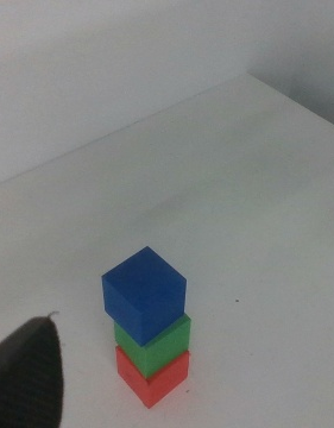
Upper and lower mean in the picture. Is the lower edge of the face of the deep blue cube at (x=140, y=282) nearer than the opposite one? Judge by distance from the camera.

yes

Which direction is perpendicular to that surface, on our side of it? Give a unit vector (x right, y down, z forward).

(0.00, -0.69, -0.73)

